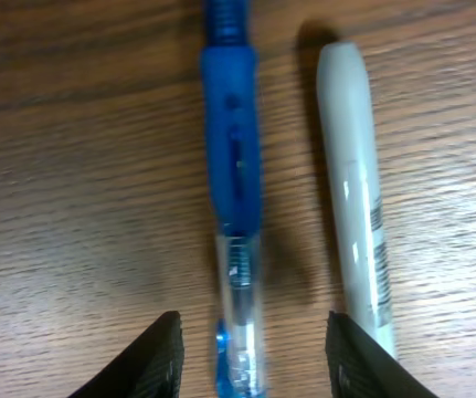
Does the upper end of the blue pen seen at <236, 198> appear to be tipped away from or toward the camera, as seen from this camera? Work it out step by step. Ends: upper <226, 0>; lower <246, 397>
Axis, lower to upper (right, down, forward): x=-0.04, y=-0.91, z=-0.42
Result: Toward.
